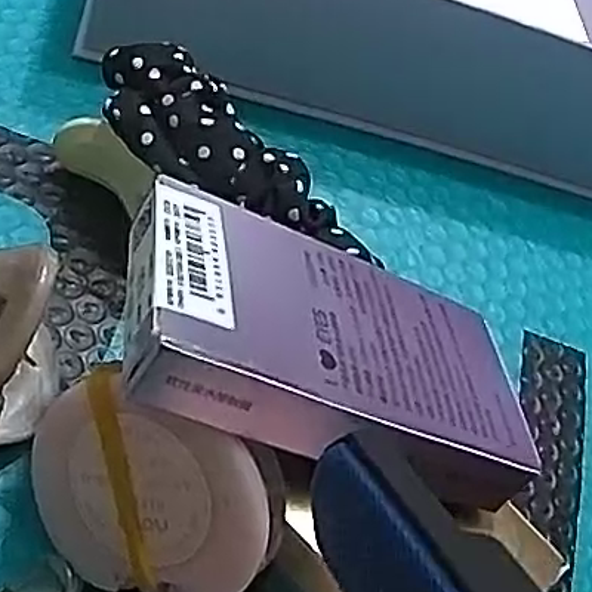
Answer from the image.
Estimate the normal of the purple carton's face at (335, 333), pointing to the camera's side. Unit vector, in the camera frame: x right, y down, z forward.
[0.52, -0.68, -0.51]
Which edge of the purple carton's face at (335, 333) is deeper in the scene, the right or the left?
Right.
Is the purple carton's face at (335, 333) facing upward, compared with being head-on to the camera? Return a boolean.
True
